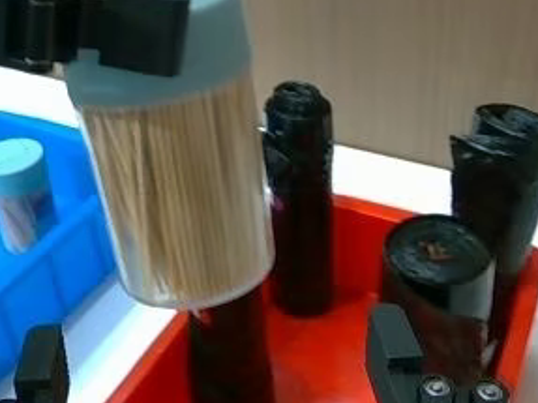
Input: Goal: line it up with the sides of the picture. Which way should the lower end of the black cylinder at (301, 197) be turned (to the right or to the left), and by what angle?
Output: Turn it 2° left
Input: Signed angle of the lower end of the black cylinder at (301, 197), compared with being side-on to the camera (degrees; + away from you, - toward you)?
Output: 36
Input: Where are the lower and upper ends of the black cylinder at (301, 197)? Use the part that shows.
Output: (304, 315) and (298, 82)
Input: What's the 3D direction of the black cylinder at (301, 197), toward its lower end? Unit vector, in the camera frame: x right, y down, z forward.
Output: x=0.04, y=0.81, z=0.58
